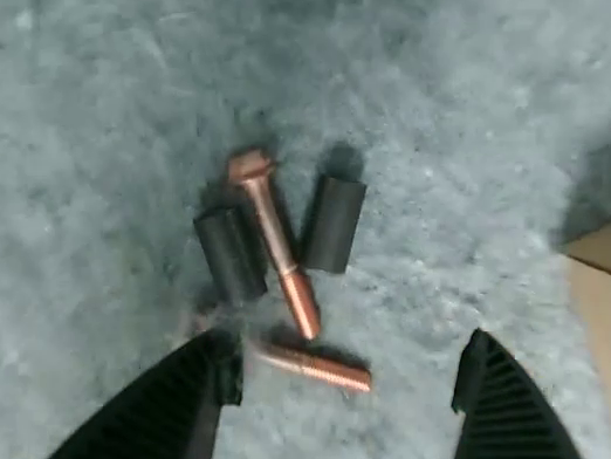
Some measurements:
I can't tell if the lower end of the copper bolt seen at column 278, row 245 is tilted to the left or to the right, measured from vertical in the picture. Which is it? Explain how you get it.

Ends: lower column 313, row 338; upper column 243, row 153
Result: right

